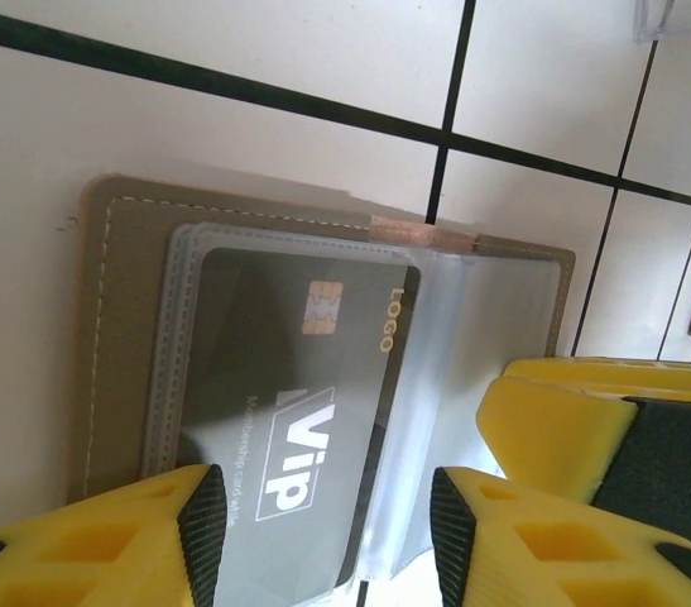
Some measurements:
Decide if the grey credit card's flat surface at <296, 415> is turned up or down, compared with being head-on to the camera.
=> down
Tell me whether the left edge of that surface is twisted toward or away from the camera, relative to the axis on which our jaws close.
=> toward
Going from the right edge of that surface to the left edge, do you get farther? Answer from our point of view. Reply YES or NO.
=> NO
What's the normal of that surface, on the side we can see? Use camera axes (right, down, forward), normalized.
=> [0.61, 0.28, -0.74]
